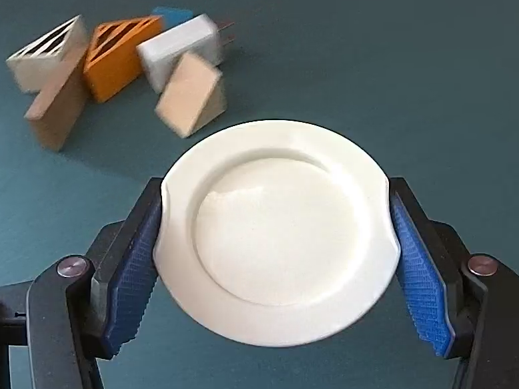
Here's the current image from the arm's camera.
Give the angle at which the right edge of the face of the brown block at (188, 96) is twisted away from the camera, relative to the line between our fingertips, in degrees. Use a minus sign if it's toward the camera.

-30

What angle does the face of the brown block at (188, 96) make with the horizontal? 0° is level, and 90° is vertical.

43 deg

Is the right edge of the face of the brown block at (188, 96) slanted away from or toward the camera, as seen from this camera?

toward the camera

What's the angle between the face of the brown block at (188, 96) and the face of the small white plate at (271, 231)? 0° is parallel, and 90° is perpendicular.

43 deg

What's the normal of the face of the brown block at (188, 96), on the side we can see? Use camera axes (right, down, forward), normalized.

[-0.53, 0.08, -0.84]

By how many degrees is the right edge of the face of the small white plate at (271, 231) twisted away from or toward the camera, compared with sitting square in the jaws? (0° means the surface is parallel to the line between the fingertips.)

away from the camera by 2 deg

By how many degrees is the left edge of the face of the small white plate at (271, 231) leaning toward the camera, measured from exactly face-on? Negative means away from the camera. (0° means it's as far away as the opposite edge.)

1

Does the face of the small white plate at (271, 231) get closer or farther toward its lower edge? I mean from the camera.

closer

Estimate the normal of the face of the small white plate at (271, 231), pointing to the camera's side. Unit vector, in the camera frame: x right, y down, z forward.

[0.00, -0.43, -0.90]

